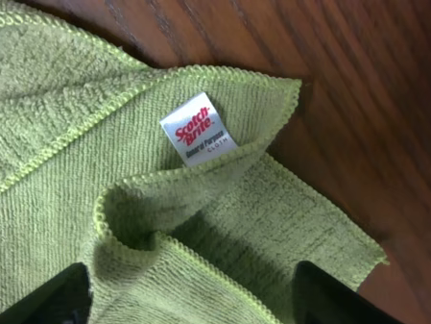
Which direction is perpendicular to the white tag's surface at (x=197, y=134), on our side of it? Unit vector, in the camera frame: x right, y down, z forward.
[0.13, 0.26, -0.96]
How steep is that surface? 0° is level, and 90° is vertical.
5°.
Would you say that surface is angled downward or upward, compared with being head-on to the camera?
Down.
